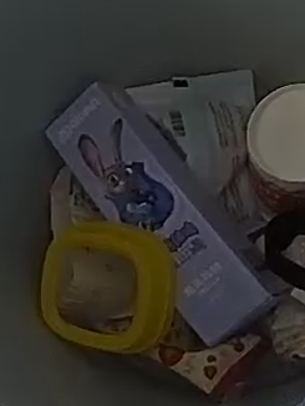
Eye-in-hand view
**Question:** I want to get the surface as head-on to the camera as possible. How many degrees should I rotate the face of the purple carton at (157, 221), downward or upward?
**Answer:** Turn it 2° up

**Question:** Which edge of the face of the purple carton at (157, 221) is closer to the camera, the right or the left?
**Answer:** Right

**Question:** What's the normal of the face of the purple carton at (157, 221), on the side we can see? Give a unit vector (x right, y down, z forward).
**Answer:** x=-0.44, y=0.00, z=-0.90

